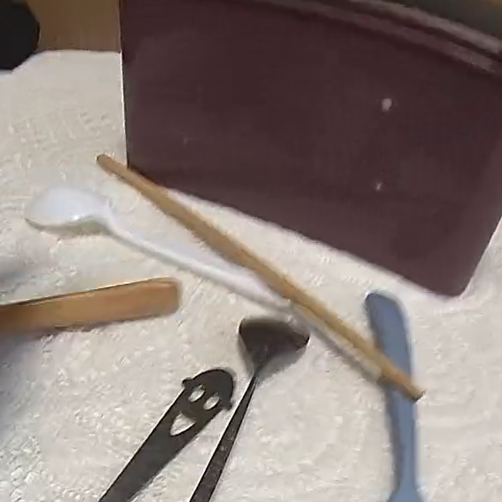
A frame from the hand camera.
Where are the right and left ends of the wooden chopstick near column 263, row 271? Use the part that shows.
column 418, row 399 and column 97, row 157
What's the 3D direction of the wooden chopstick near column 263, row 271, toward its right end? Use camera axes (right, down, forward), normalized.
x=0.67, y=0.49, z=-0.56
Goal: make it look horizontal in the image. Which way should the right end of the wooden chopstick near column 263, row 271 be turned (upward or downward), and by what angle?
Turn it up by 37°
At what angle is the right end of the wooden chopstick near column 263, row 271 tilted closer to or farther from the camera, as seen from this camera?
Closer by 37°
